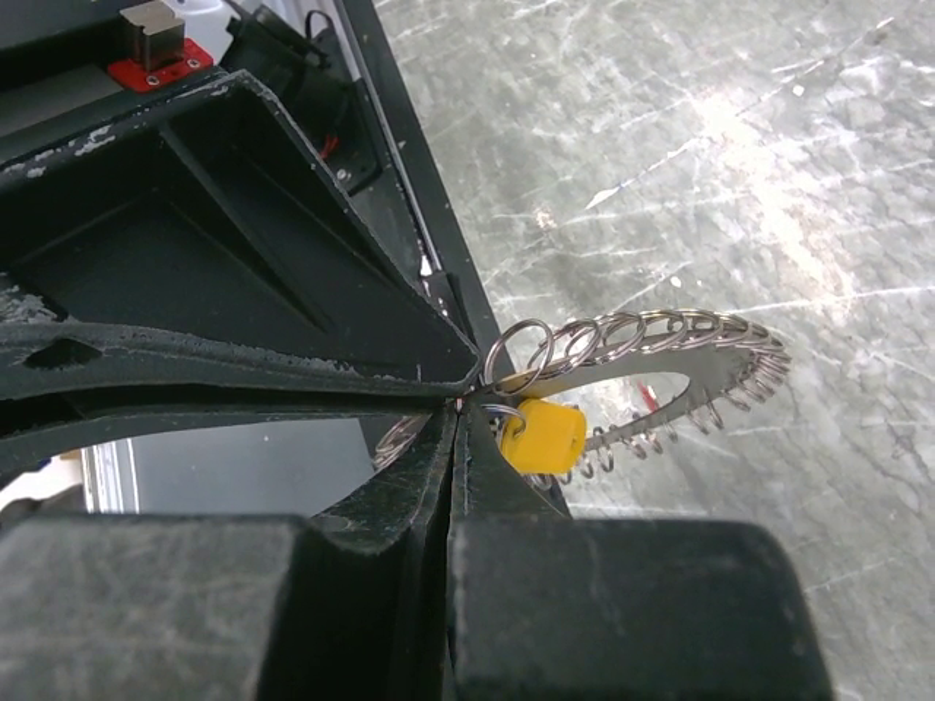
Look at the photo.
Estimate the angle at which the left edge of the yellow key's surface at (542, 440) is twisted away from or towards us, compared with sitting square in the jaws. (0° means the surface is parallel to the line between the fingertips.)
28° towards
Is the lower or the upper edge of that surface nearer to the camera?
upper
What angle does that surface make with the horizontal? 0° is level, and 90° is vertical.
59°
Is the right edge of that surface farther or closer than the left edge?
farther
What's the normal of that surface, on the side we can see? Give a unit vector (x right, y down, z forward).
[0.44, 0.10, -0.89]
